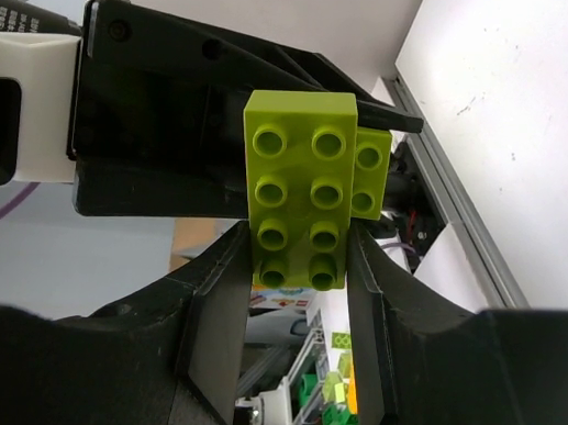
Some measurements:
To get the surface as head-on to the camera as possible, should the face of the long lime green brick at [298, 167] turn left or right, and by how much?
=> turn it right by 3°
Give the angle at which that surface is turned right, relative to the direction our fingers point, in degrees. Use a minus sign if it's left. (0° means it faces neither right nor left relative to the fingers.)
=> 0
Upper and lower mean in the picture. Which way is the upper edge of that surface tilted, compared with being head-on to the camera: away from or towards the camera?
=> towards
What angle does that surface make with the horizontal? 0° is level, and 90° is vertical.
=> 79°
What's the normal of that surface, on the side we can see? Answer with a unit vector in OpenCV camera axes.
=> (-0.07, 0.53, -0.84)
